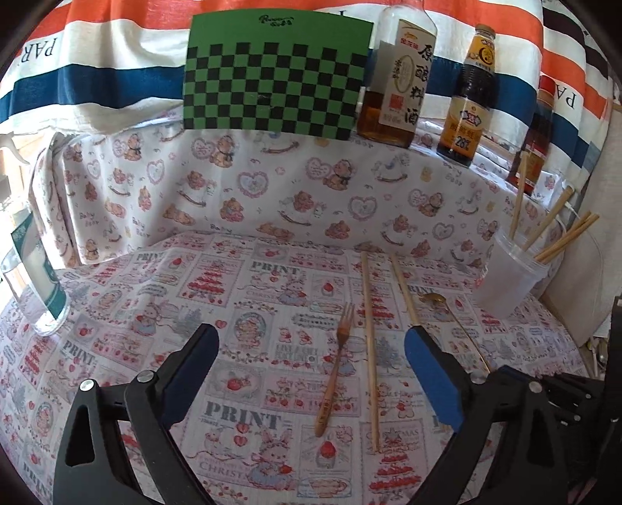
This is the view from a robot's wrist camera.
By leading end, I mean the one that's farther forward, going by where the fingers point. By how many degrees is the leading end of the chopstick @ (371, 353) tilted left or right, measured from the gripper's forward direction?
right by 7 deg
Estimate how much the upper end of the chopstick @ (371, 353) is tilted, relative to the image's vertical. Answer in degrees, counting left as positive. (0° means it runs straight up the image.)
3
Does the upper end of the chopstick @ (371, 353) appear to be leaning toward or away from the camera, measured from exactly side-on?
away
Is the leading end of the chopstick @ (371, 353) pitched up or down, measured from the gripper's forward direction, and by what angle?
up by 22 deg
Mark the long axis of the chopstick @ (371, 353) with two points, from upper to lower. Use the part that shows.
(362, 251) and (373, 453)
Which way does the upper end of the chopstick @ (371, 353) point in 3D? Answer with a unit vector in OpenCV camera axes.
x=0.10, y=-0.58, z=0.81
